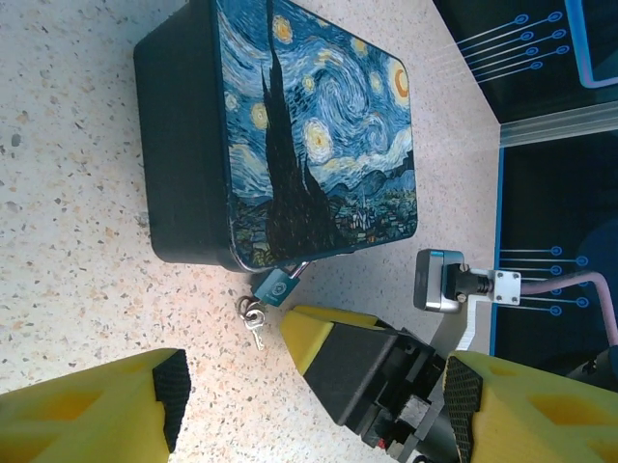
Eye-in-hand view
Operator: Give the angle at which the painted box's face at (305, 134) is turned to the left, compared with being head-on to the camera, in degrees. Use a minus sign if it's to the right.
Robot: -49
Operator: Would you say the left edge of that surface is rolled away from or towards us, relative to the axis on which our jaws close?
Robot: Towards us.
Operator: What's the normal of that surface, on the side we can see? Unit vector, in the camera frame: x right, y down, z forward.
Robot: (0.74, -0.03, -0.67)
